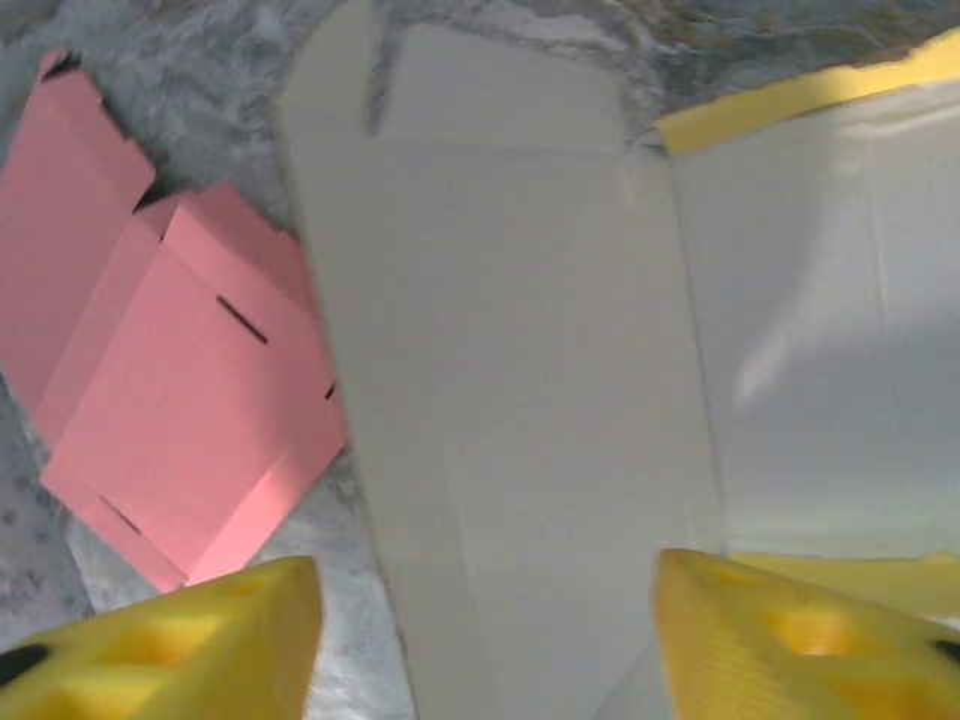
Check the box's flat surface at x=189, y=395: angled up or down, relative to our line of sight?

down

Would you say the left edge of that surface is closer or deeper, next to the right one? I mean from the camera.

deeper

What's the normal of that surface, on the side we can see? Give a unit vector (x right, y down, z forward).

x=-0.29, y=0.29, z=-0.91

